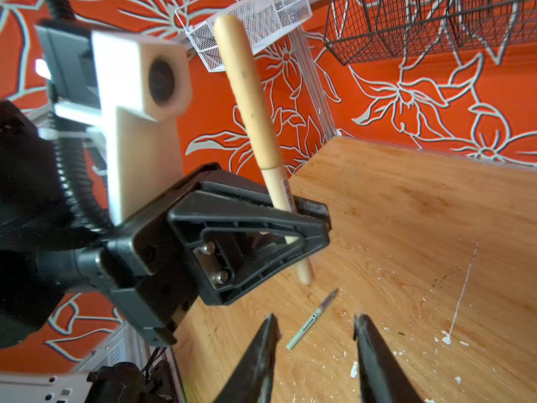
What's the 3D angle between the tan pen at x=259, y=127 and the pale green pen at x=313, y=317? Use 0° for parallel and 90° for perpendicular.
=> 78 deg
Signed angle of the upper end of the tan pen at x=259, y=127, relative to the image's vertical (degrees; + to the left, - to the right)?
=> 17
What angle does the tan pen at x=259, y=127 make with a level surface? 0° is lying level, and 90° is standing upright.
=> 76 deg
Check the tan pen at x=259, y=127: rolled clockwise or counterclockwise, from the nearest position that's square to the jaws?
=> CCW
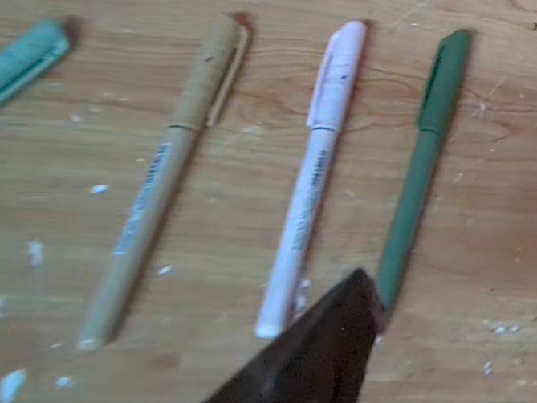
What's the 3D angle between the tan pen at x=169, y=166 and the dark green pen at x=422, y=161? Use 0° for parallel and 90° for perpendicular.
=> 5 deg
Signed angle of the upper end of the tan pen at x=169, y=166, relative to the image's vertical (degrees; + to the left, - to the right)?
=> -24
